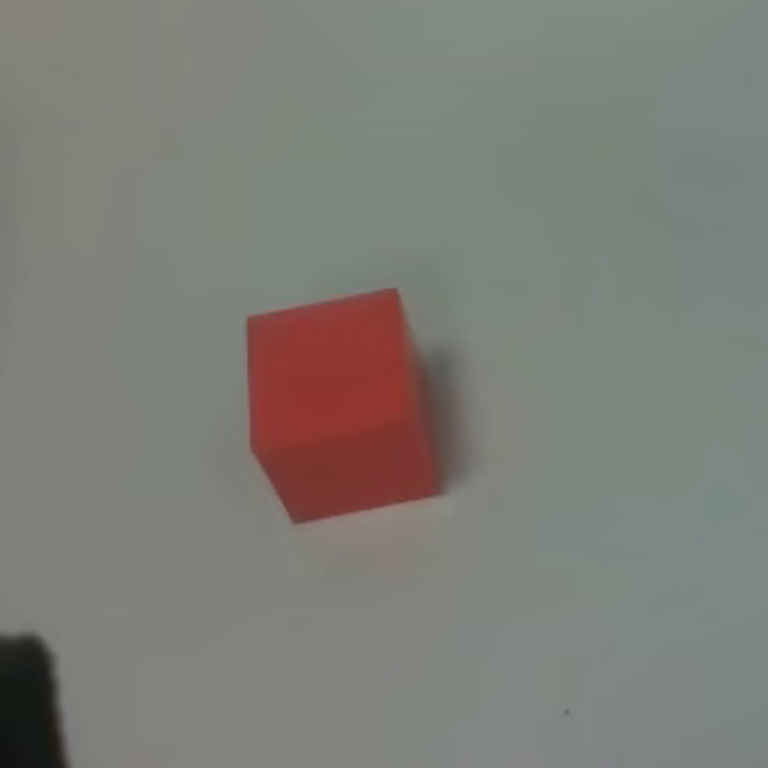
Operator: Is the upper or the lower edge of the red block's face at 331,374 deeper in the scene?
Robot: The upper edge.
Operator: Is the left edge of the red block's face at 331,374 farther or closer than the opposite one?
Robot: Farther.
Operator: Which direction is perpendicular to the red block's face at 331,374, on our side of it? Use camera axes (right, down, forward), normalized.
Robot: x=-0.19, y=-0.48, z=-0.86
